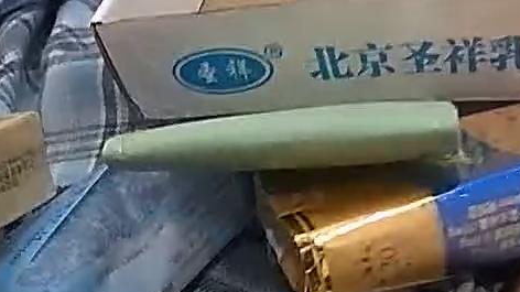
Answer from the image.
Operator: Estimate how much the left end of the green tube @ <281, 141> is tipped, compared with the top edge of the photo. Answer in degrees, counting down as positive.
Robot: 4
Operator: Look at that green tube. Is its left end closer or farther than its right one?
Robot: Farther
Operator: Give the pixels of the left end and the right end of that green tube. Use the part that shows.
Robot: <102, 156> and <460, 131>
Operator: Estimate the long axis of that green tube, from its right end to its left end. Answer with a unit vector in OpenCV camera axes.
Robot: (-0.97, 0.07, 0.22)
